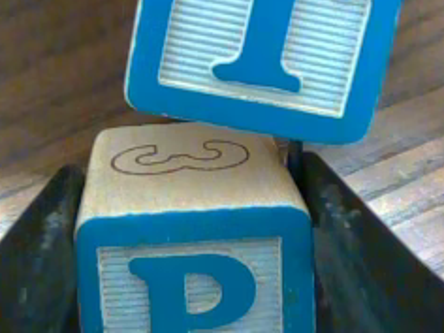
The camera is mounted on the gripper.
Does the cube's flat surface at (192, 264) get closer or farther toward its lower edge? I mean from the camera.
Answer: farther
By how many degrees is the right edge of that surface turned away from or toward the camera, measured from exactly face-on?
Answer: away by 3 degrees
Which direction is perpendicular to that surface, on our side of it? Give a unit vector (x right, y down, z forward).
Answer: x=0.09, y=0.36, z=-0.93
